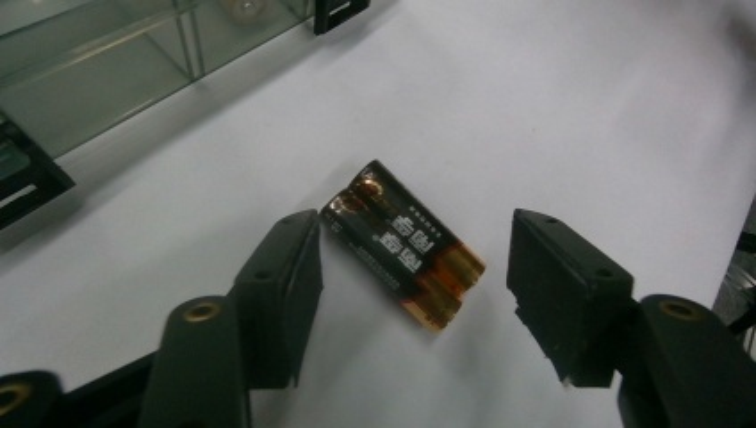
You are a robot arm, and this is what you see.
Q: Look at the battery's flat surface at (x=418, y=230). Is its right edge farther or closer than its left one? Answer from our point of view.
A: Farther
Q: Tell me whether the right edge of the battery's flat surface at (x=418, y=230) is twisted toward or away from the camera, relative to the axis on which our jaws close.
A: Away
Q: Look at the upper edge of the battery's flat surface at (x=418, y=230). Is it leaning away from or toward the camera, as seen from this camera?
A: Away
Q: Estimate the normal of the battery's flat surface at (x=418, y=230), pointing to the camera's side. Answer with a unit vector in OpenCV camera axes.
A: (0.24, -0.26, -0.93)
